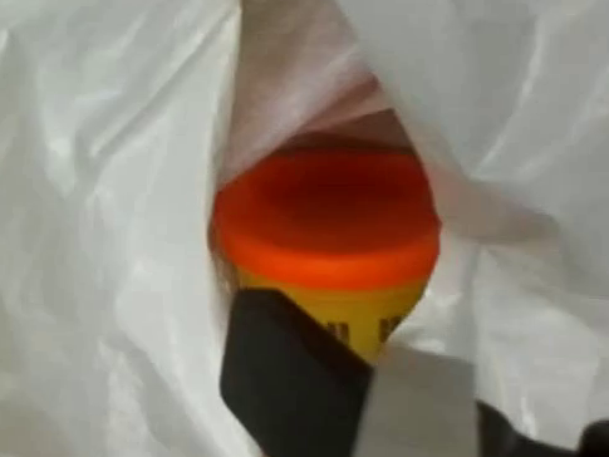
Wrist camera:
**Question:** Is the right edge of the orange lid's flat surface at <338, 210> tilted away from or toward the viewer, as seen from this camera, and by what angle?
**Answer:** 2 deg toward

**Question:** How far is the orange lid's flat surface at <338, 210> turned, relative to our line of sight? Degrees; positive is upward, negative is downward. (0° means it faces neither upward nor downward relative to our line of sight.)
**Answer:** 55

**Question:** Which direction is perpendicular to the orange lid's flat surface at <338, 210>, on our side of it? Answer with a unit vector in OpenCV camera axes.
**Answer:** (-0.03, -0.81, -0.59)

